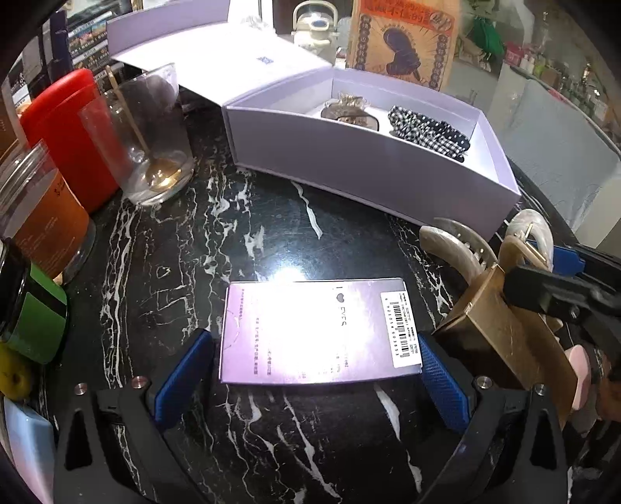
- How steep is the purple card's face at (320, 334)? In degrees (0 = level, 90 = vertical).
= 1°
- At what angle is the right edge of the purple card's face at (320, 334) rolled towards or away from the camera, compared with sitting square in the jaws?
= towards by 1°
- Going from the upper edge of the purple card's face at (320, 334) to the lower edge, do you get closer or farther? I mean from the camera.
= closer
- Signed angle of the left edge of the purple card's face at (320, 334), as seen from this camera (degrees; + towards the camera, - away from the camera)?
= 2
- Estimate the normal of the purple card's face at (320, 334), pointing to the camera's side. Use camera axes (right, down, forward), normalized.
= (0.00, -0.57, -0.82)
